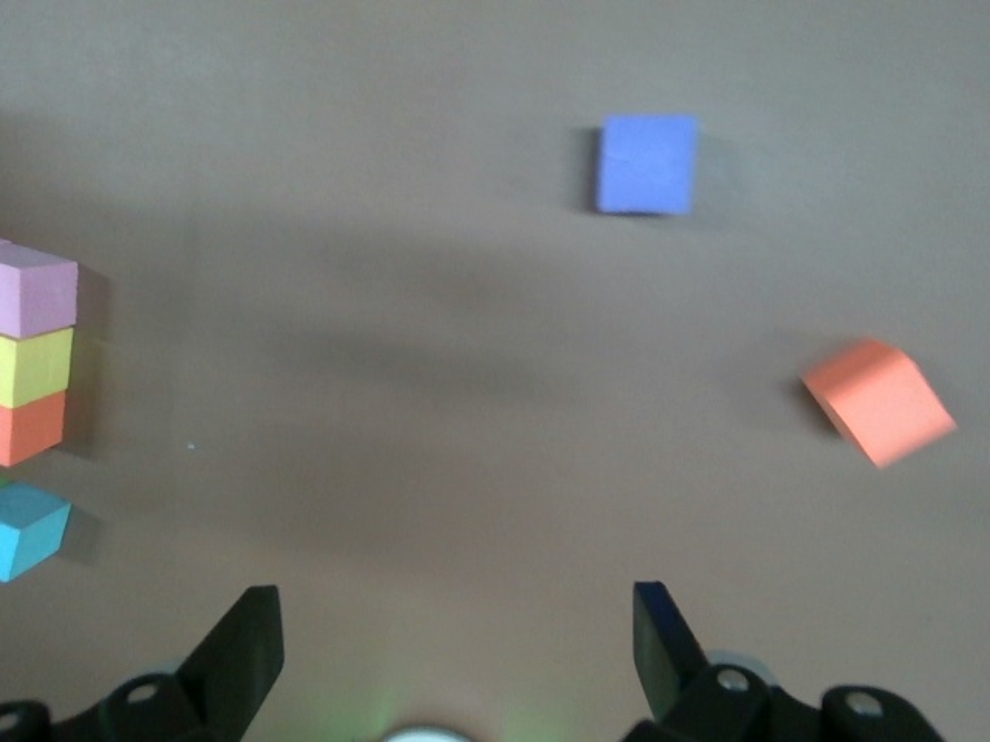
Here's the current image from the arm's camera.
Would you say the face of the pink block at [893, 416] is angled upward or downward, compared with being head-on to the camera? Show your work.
Normal (right, down, forward): [-0.13, 0.26, -0.96]
Result: downward

